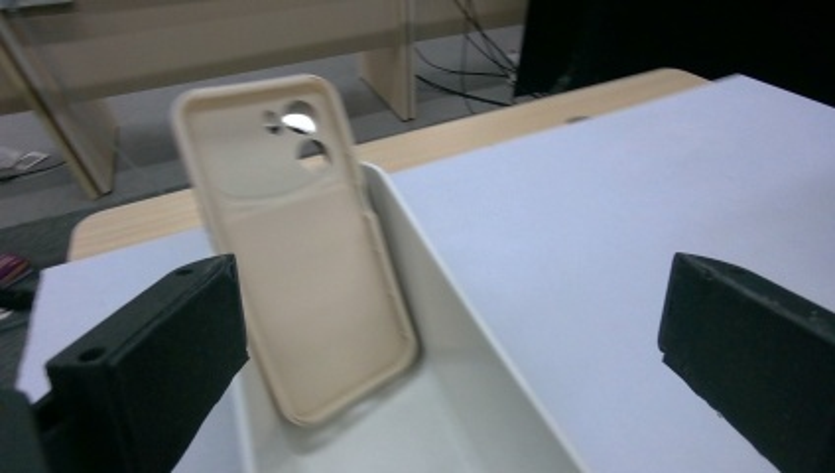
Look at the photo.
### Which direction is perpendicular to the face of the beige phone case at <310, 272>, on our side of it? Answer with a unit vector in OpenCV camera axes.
x=0.45, y=-0.08, z=-0.89

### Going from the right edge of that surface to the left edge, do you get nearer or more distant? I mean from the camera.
Nearer.

